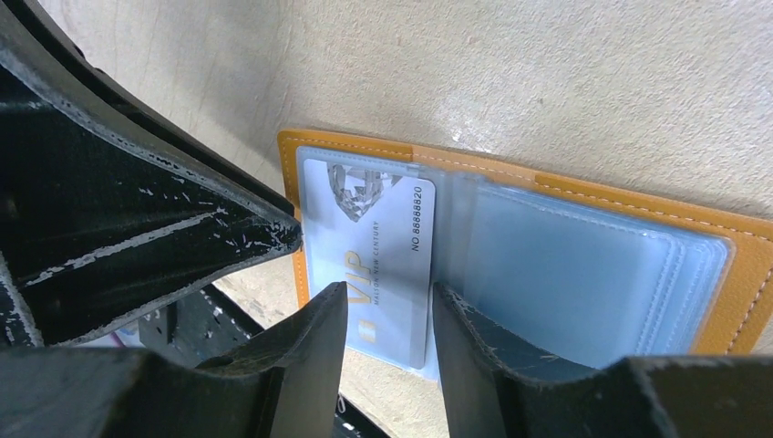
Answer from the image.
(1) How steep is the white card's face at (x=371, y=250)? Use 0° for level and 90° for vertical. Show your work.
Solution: Normal (right, down, forward): x=-0.51, y=0.36, z=-0.78
Up: x=-0.54, y=0.37, z=-0.76
Result: 2°.
